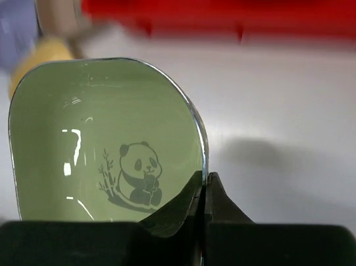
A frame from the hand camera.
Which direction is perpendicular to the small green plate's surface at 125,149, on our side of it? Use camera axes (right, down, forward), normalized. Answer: (-0.38, 0.10, -0.92)
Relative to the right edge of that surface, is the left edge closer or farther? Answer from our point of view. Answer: farther
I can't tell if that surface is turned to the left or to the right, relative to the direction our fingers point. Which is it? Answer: to the left
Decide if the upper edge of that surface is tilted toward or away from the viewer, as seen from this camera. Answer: toward the viewer
